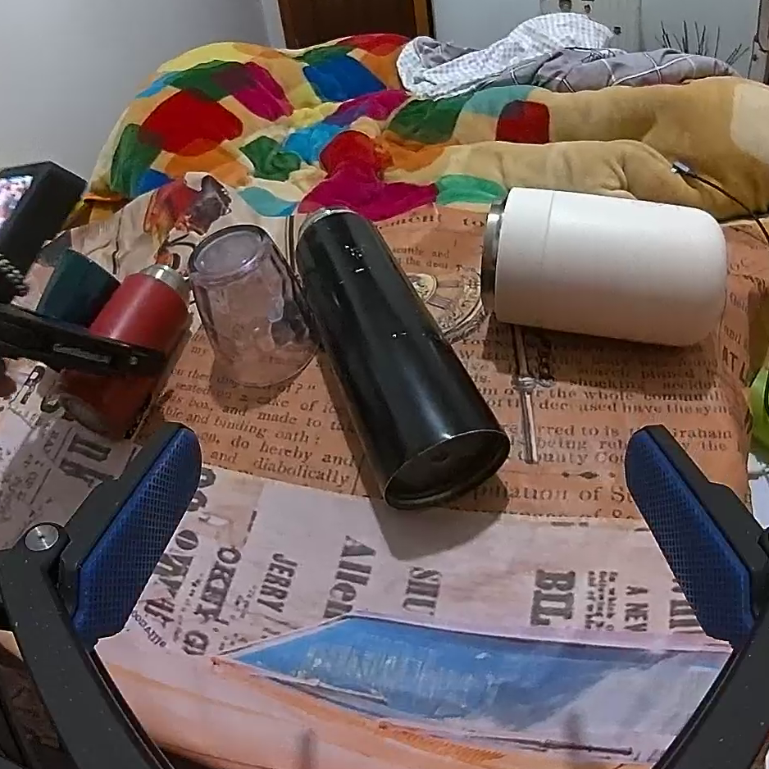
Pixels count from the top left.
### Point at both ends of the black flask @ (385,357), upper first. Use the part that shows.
(316,215) and (458,497)

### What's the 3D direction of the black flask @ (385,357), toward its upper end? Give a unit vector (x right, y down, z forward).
x=-0.34, y=-0.72, z=0.61

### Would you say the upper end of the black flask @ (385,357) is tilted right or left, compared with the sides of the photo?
Left

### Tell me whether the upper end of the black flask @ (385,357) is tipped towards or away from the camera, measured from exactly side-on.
Away from the camera

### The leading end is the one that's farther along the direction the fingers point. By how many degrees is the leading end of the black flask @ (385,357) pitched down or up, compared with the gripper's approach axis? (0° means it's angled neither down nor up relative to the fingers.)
25 deg up

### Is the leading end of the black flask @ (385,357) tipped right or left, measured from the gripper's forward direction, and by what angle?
24 deg left

